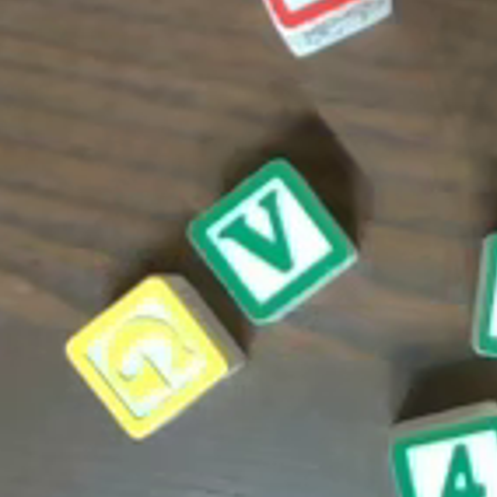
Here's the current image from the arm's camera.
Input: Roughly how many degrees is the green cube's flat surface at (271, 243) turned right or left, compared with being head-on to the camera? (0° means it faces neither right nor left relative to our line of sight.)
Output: left by 8°
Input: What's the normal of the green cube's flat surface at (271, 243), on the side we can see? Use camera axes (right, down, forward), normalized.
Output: (-0.16, -0.03, -0.99)
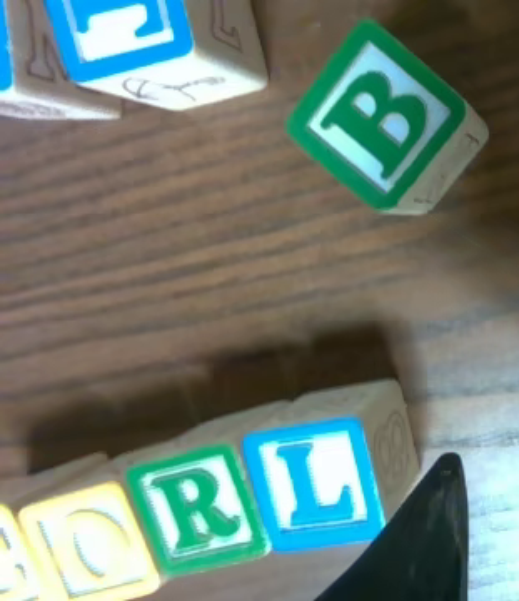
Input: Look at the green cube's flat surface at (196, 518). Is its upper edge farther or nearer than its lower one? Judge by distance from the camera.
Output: nearer
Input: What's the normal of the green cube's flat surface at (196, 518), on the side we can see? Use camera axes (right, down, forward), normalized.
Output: (-0.52, 0.13, -0.85)
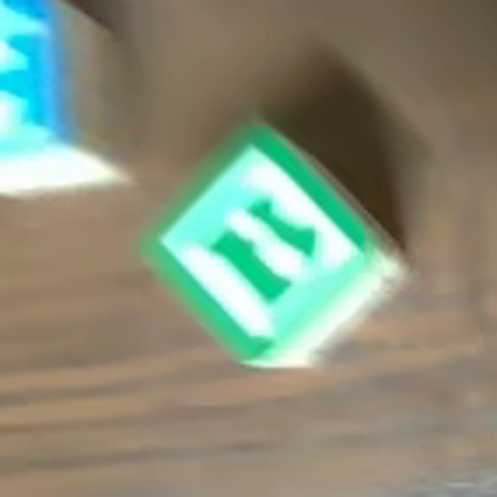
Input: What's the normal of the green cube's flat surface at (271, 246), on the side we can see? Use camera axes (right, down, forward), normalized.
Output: (-0.29, -0.08, -0.95)
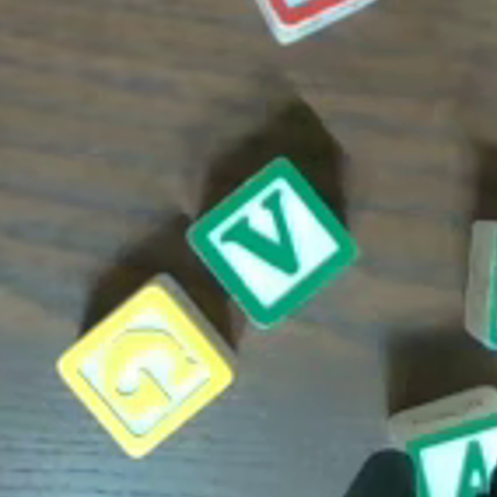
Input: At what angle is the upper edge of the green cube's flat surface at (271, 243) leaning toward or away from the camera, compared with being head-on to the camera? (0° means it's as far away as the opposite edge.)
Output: toward by 3°
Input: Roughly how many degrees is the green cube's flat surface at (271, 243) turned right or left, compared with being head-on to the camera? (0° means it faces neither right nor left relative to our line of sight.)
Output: 0°
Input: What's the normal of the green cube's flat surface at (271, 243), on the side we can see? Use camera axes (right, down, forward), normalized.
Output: (-0.03, 0.06, -1.00)
